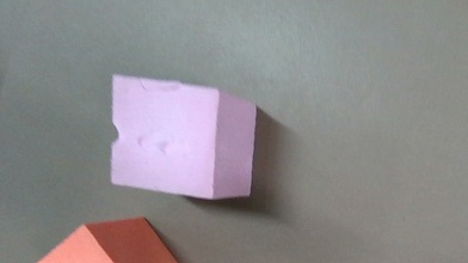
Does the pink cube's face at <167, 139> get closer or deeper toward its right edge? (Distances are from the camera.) Closer
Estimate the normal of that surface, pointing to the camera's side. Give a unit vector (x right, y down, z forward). [-0.39, -0.08, -0.92]
